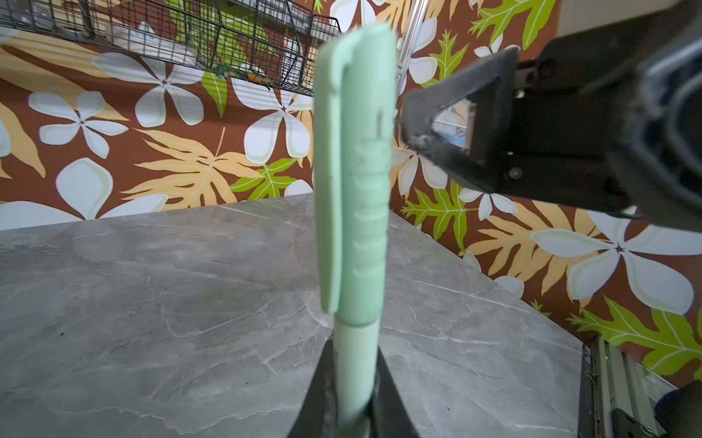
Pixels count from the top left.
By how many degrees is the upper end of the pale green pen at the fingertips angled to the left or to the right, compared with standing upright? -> 19 degrees left
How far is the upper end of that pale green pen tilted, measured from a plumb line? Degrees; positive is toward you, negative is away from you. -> -5
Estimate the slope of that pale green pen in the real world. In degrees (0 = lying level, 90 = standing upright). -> 70 degrees
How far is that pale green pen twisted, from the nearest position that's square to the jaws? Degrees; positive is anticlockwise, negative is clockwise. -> 2
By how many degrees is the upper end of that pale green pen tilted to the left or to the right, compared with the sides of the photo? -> 1 degree left
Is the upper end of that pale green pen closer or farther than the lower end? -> closer
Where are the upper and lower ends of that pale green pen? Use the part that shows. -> <350, 24> and <359, 430>
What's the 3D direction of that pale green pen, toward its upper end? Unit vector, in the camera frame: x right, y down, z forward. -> x=-0.03, y=-0.95, z=-0.32
